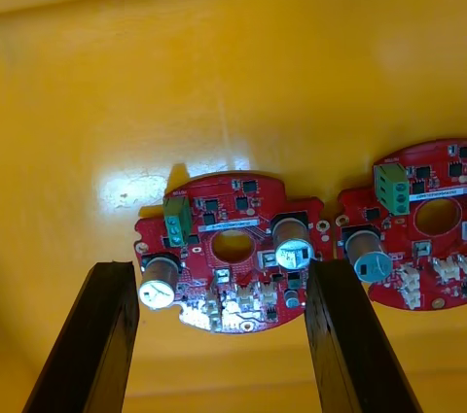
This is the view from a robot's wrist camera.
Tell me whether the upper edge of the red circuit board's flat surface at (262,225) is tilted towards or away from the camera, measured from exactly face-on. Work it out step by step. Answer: Normal (right, down, forward): [-0.02, 0.55, -0.83]
Result: towards the camera
